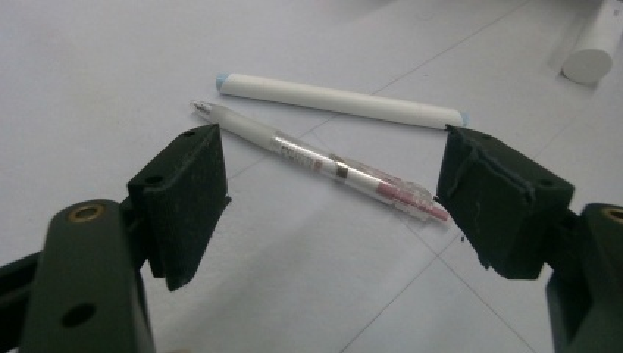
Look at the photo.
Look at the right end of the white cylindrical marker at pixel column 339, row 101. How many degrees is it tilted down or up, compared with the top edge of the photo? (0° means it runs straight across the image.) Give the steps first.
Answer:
Ends: right column 467, row 123; left column 216, row 80
Result: 10° down
